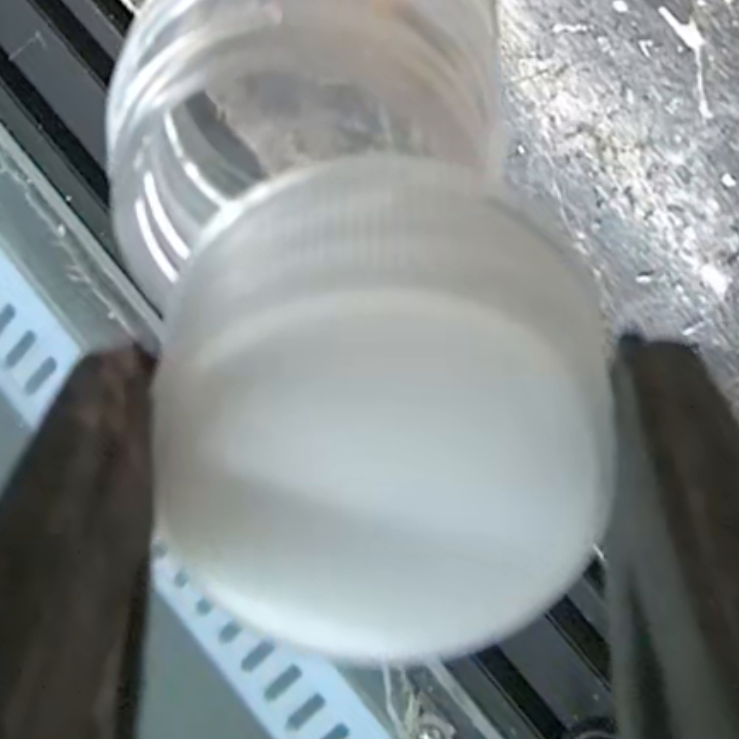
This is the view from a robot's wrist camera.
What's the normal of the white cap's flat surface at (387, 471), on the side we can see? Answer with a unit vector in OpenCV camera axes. [0.00, 0.58, -0.81]
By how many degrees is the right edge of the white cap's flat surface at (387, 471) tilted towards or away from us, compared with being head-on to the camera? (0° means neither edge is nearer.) away by 1°
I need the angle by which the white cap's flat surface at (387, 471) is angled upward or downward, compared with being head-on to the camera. down by 39°
